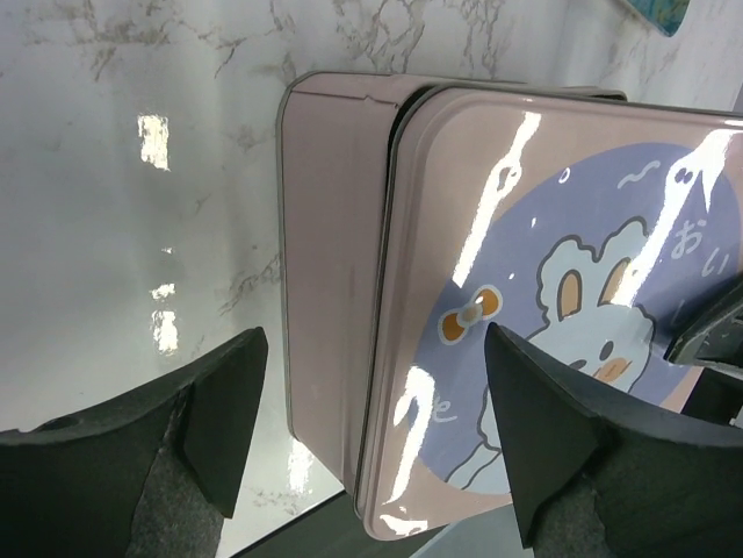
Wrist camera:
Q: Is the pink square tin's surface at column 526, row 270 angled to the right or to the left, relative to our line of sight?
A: to the right
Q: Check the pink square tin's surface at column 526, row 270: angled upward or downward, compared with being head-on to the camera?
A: downward
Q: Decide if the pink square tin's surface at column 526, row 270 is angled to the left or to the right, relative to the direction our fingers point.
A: to the right
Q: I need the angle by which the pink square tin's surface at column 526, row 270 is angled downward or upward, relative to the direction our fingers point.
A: 22 deg upward
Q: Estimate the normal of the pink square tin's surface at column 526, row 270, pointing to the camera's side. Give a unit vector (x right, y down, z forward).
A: [0.37, 0.43, -0.82]
